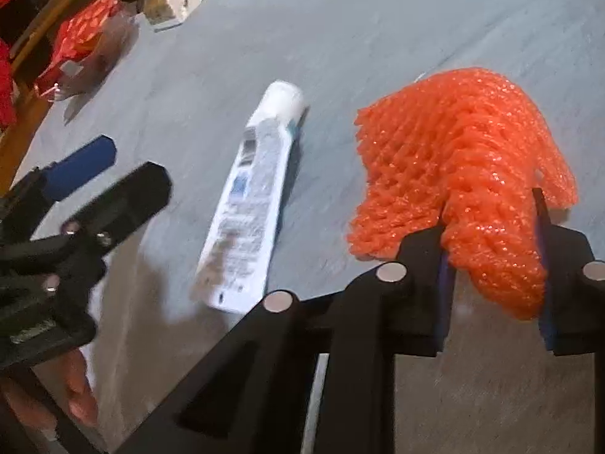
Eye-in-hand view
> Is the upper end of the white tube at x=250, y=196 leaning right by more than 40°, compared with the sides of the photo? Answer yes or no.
No
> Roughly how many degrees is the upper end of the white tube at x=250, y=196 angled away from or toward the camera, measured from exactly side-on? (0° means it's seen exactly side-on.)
21° away
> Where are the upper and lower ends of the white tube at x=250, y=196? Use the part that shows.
x=291, y=83 and x=224, y=312
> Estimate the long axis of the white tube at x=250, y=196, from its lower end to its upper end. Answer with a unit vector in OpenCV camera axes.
(0.23, -0.93, 0.30)
